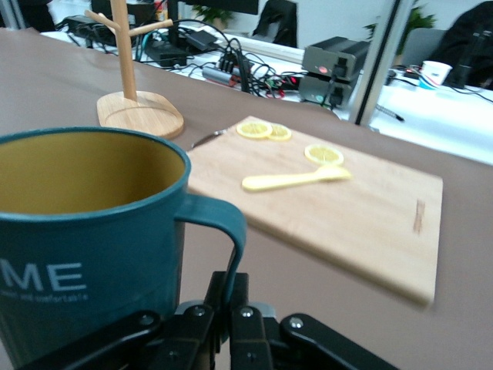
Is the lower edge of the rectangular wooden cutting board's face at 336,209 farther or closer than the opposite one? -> Closer
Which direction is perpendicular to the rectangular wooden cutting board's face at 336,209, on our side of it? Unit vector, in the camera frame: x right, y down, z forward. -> (0.09, -0.81, -0.58)
